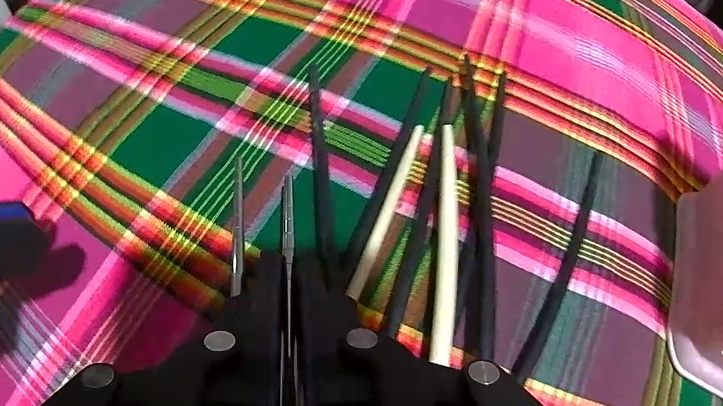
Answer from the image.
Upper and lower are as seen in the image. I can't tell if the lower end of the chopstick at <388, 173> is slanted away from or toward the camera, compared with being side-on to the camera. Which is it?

Toward the camera

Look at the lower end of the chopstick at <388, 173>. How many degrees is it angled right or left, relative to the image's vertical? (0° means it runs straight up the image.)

Left by 23°

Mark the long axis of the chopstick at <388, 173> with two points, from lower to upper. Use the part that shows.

<341, 278> and <429, 67>

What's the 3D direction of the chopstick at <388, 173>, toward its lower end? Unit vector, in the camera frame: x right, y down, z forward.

x=-0.37, y=0.79, z=-0.48

